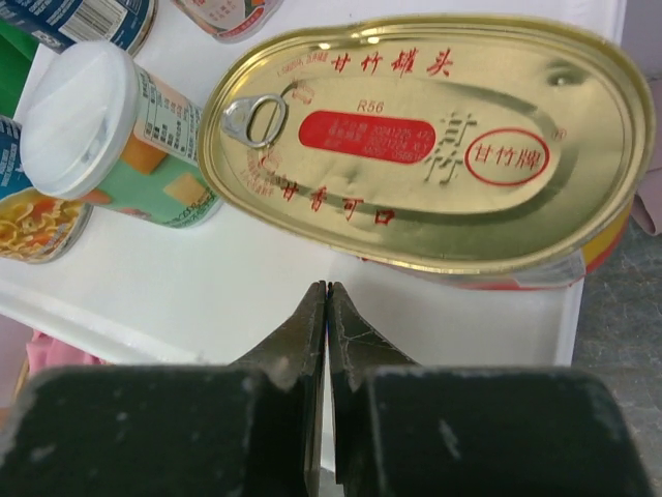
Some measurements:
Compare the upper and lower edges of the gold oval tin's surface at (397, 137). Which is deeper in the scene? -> The upper edge
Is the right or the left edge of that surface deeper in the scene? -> The left edge
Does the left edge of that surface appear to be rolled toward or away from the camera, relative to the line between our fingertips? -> Away from the camera
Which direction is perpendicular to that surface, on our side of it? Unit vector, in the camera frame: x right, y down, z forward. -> [-0.47, -0.25, -0.84]
